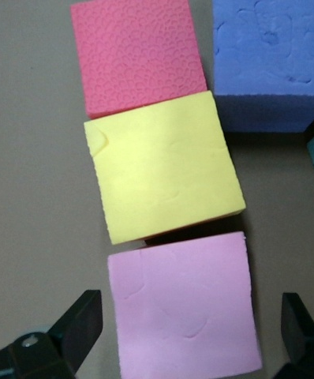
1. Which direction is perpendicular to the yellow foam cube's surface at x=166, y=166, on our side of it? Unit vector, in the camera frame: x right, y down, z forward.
x=-0.19, y=-0.13, z=-0.97
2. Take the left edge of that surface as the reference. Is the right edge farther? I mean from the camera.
no
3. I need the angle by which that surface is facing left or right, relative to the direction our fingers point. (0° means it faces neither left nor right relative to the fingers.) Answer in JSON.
{"direction": "none", "degrees": 0}
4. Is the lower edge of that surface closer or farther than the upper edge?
closer
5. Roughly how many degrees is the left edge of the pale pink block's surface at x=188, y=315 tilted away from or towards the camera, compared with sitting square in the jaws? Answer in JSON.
{"direction": "away", "degrees": 1}
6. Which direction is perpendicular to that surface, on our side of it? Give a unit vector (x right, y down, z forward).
x=-0.19, y=-0.12, z=-0.97
